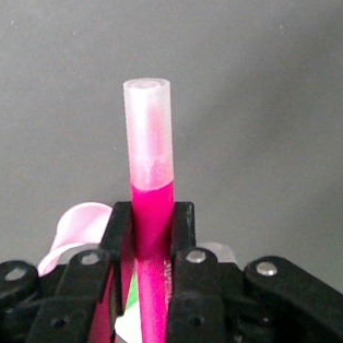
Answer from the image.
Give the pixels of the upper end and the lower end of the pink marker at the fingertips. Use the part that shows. (x=146, y=78) and (x=157, y=342)
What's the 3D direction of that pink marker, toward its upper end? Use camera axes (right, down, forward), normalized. (-0.03, -0.94, -0.34)
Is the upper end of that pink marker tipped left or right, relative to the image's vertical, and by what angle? 2° left.
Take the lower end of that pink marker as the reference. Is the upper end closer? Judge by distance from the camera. Yes.
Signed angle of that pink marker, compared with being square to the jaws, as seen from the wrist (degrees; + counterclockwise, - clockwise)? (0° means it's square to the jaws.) 0
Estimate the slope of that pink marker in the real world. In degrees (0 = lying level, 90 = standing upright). 1°.
